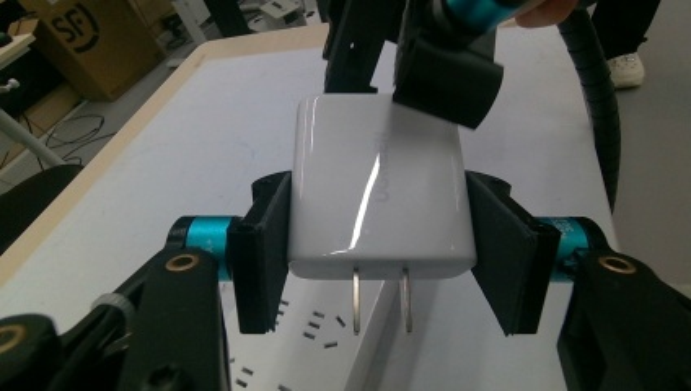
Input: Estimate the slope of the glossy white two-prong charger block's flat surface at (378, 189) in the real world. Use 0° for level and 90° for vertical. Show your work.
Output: Normal (right, down, forward): x=-0.01, y=-0.41, z=-0.91
Up: x=-0.25, y=-0.63, z=-0.73
Result: 22°.
